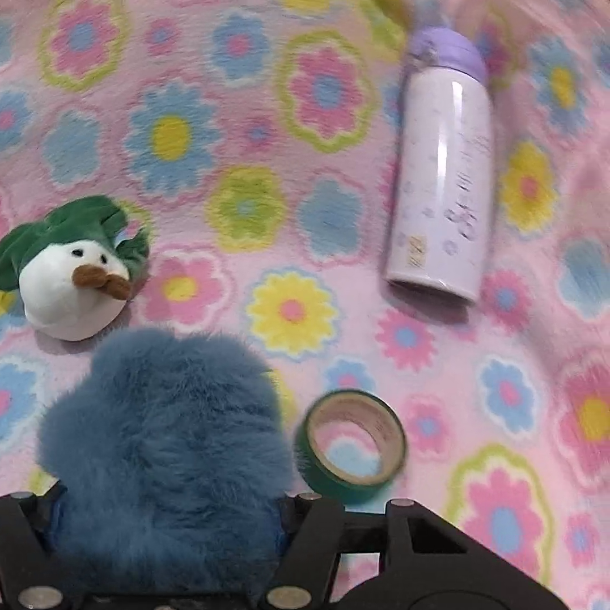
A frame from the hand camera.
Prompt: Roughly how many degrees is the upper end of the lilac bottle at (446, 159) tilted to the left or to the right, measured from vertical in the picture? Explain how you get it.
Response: Ends: upper (437, 26); lower (436, 293)
Result: 0°

